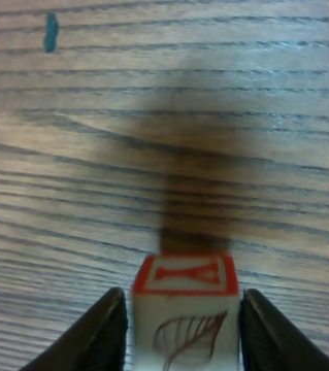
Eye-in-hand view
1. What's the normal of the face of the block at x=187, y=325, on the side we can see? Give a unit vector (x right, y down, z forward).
x=-0.04, y=0.05, z=-1.00
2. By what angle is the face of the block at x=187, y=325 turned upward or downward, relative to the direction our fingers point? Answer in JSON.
{"direction": "up", "degrees": 22}
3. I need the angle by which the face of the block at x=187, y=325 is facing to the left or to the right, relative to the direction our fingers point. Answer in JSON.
{"direction": "right", "degrees": 1}
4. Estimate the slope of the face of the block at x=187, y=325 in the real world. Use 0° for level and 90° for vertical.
9°.
